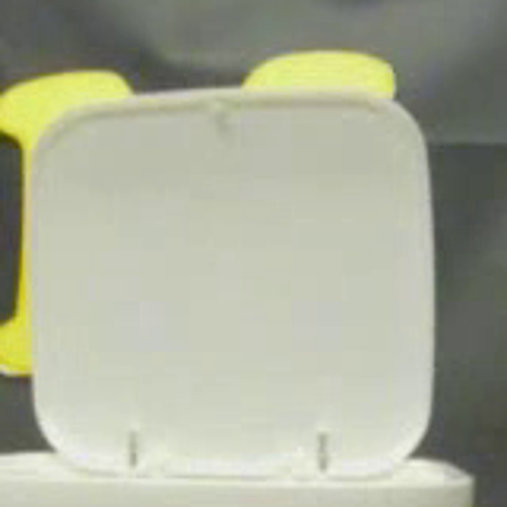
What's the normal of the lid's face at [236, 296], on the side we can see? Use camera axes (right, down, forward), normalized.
(-0.18, -0.12, -0.98)
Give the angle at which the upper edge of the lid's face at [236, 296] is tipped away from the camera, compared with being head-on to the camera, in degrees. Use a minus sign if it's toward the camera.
4
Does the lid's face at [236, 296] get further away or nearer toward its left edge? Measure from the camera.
further away
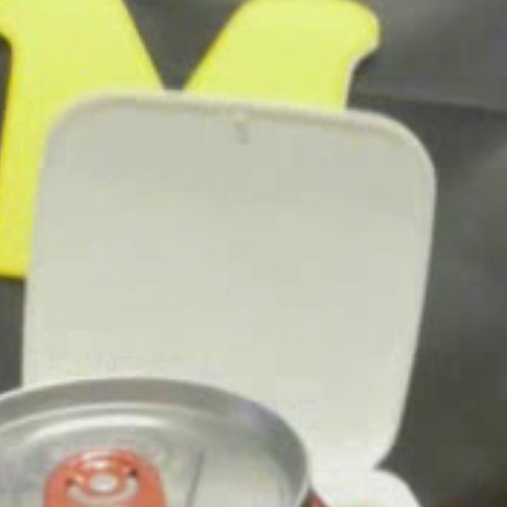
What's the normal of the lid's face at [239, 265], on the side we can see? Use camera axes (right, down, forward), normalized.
(-0.08, 0.06, -0.99)
